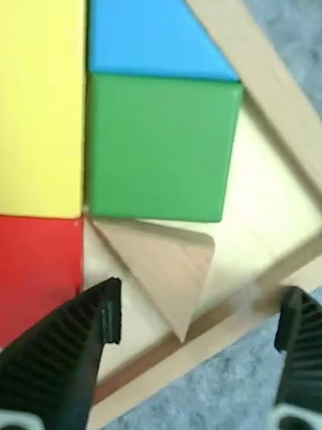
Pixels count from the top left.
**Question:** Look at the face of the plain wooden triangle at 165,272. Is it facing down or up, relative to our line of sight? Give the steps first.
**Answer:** Normal (right, down, forward): x=0.03, y=0.41, z=-0.91
Result: down

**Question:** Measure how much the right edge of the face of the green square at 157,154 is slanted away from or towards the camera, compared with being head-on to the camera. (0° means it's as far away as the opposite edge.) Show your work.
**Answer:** Normal (right, down, forward): x=0.01, y=0.38, z=-0.93
Result: 0°

